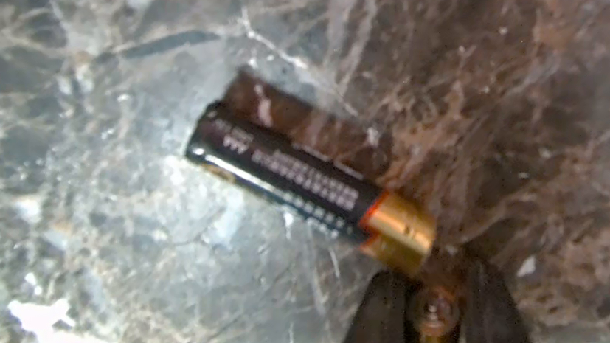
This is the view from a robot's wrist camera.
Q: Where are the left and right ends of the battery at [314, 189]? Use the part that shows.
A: [195, 126] and [430, 252]
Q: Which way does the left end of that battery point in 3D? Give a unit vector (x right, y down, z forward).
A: [-0.89, -0.46, -0.04]
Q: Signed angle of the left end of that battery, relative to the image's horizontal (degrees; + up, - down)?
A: 28
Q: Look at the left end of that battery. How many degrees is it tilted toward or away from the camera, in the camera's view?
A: toward by 4°
